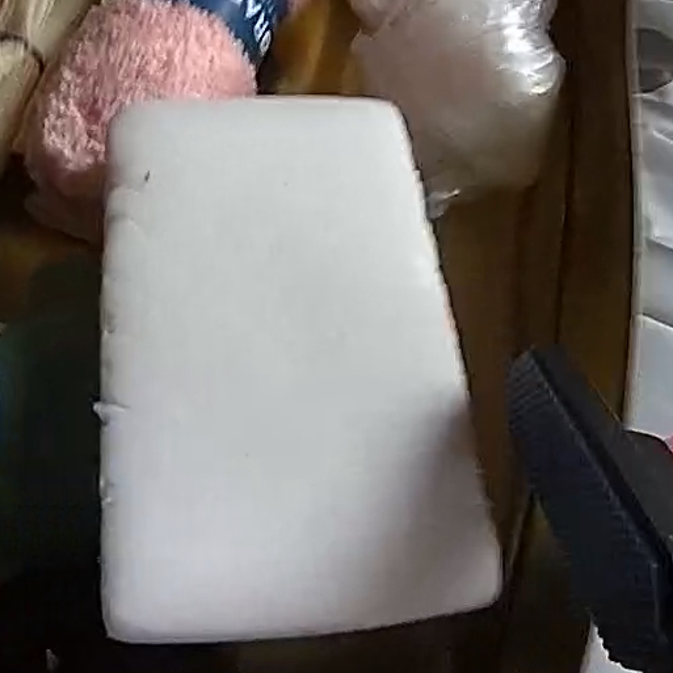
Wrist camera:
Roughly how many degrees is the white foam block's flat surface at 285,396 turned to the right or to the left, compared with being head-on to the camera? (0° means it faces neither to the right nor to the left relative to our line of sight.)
6 degrees to the right.
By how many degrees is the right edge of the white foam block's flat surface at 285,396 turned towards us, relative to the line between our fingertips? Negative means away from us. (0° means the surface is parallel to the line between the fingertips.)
-3
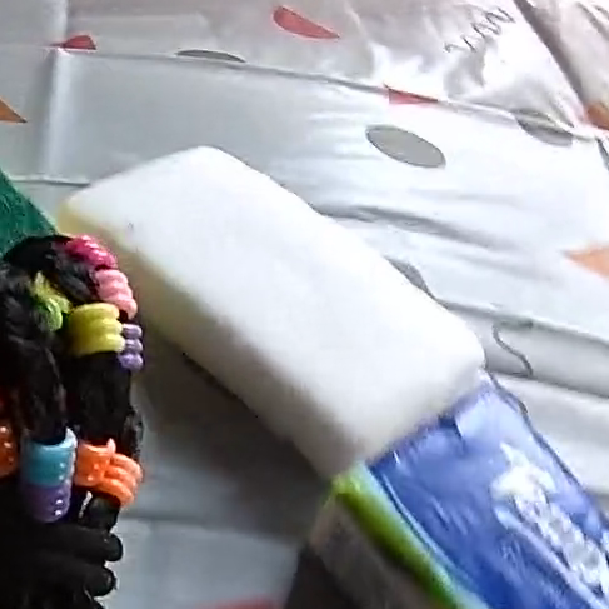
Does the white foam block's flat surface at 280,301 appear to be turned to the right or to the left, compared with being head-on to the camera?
To the right.
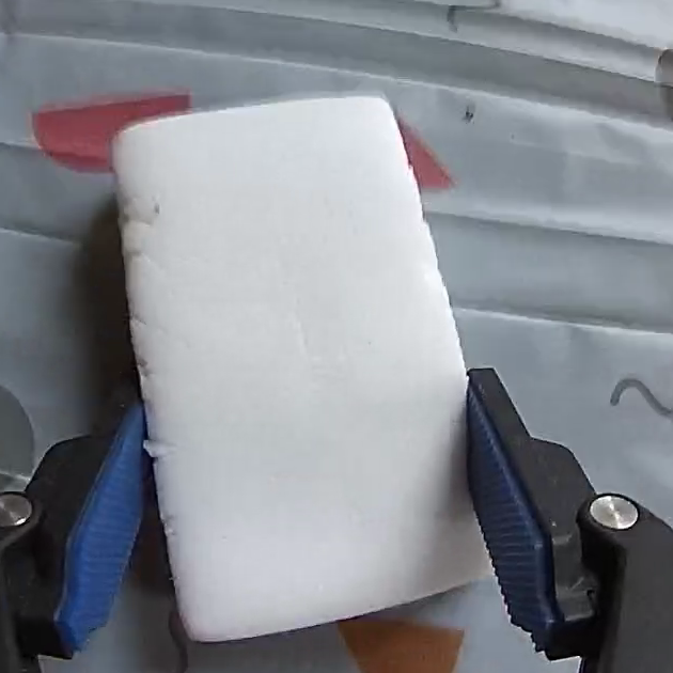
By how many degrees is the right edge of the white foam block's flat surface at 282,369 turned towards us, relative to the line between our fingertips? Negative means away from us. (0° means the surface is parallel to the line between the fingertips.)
-3
